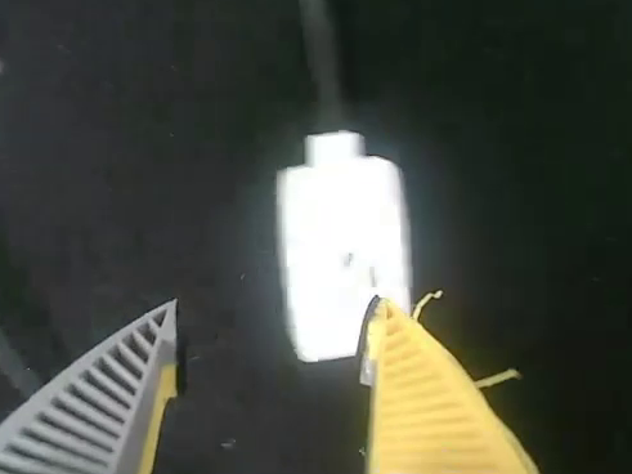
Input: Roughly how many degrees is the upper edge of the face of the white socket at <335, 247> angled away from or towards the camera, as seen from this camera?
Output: Towards by 5 deg.
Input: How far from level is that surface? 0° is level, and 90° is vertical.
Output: 0 deg.
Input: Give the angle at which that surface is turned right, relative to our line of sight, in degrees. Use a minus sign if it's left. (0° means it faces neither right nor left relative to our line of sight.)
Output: 8
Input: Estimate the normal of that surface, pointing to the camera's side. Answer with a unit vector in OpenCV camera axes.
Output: x=0.11, y=0.07, z=-0.99
